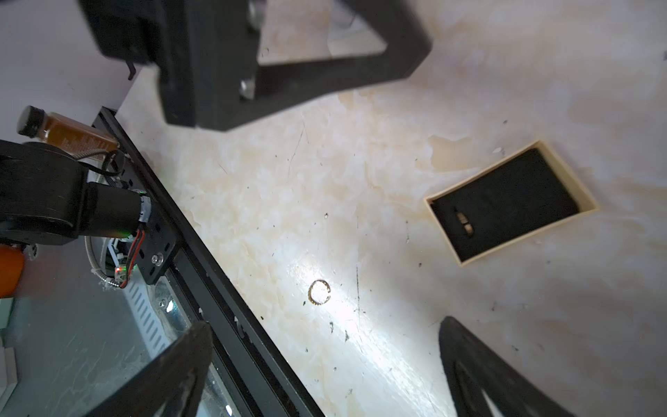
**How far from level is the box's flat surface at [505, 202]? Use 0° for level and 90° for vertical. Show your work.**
Normal (right, down, forward): (-0.39, -0.19, -0.90)
Up: (-0.38, -0.20, -0.90)
Result: 1°

